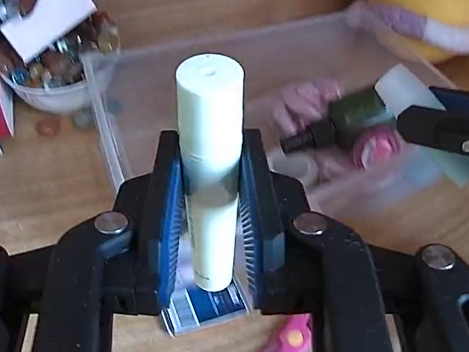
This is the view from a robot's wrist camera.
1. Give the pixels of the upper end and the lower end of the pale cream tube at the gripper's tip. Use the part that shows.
(209,53) and (215,291)
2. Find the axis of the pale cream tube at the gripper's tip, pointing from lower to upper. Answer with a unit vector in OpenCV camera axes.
[0.02, -0.64, -0.77]
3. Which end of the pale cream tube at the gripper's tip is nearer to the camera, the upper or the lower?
Upper
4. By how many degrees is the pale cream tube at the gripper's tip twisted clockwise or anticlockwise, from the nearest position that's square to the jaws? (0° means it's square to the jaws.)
Anticlockwise by 2°
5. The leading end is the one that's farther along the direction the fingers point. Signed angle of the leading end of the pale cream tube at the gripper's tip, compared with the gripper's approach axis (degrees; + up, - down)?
-74
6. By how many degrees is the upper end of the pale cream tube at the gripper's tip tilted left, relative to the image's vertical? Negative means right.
1
